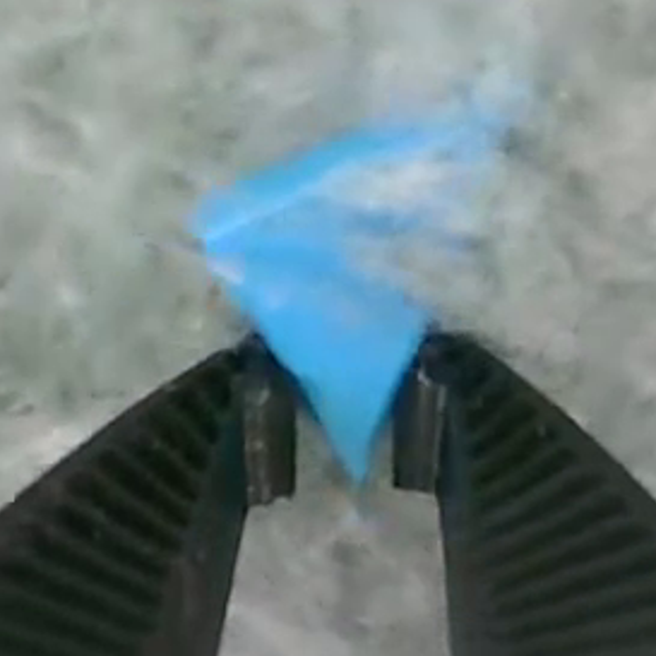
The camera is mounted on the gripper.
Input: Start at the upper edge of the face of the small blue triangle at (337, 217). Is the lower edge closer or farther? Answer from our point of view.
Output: farther
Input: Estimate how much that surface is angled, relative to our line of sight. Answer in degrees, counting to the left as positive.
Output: 2
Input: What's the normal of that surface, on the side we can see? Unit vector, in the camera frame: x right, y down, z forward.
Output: x=-0.04, y=0.52, z=-0.85
